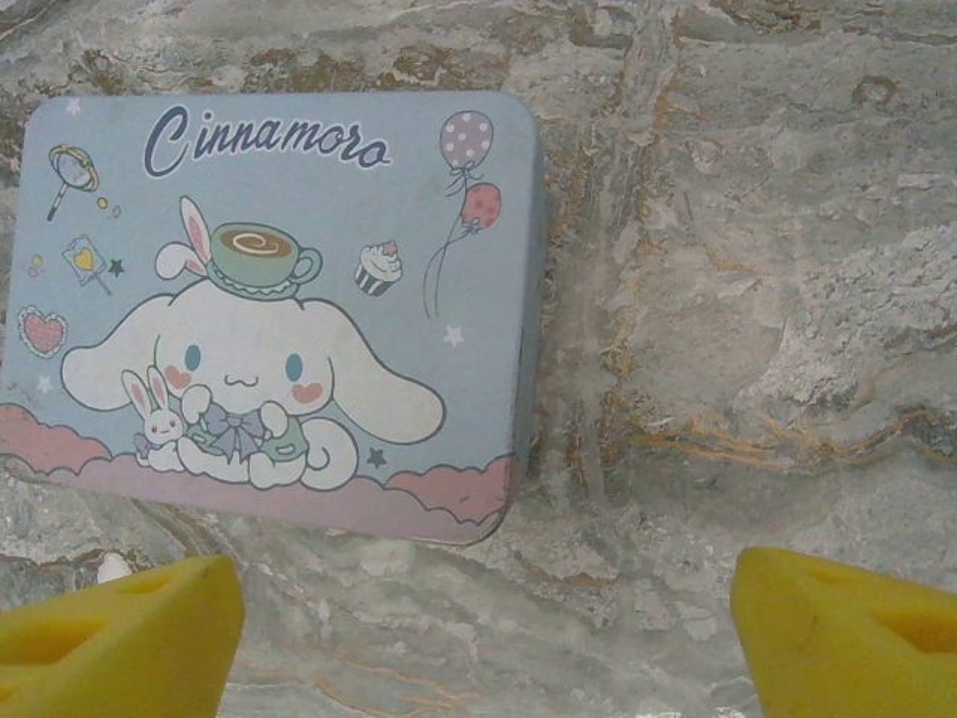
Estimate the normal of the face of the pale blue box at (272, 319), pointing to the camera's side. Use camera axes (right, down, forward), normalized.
[-0.20, -0.02, -0.98]
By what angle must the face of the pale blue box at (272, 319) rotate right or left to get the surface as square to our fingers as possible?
turn it 12° right
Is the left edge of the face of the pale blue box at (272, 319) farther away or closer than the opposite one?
farther away
